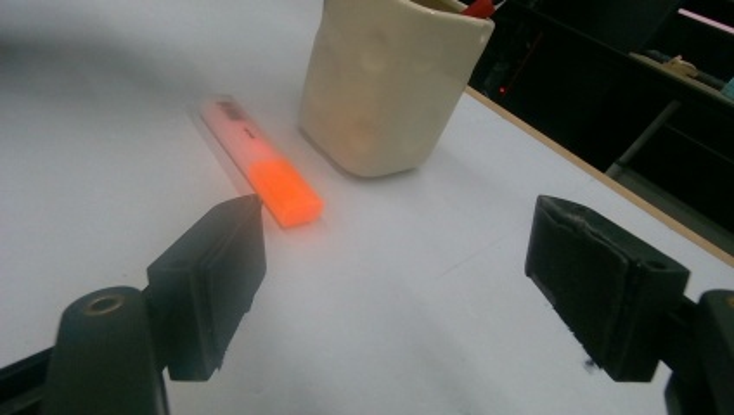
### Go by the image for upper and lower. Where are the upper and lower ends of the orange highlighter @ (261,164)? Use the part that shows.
(209,99) and (308,224)

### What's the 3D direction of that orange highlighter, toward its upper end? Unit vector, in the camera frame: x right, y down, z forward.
[-0.60, -0.64, 0.48]

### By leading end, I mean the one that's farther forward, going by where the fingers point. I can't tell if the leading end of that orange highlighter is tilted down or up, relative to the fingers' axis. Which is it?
up

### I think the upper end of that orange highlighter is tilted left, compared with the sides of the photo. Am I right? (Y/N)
Y

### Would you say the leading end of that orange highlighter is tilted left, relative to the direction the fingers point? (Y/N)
Y

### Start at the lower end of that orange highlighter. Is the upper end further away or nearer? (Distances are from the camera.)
further away

